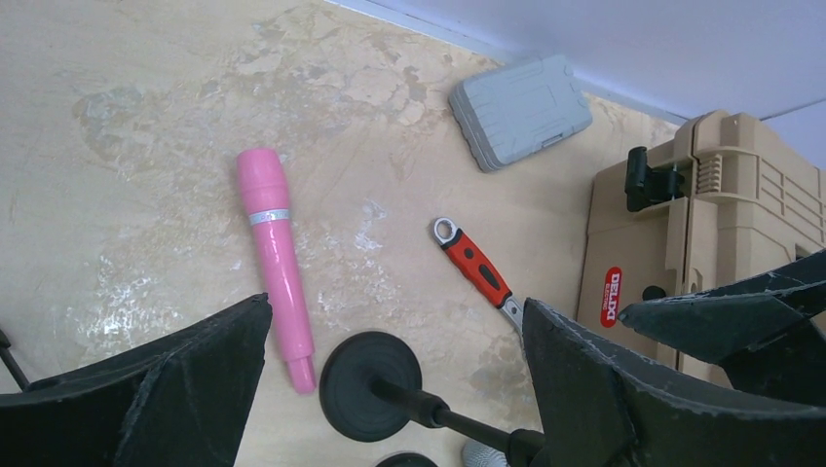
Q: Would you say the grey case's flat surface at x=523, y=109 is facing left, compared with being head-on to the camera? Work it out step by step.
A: Normal (right, down, forward): [0.41, -0.16, -0.90]
Result: no
